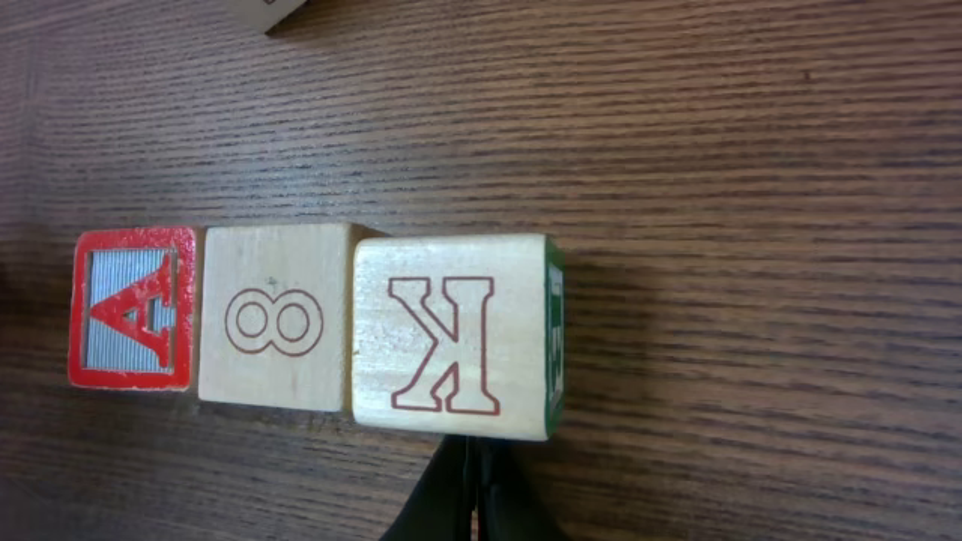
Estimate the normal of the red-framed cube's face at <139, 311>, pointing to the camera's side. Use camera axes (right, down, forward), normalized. [-0.27, -0.08, -0.96]
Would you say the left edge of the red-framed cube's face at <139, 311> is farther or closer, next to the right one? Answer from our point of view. farther
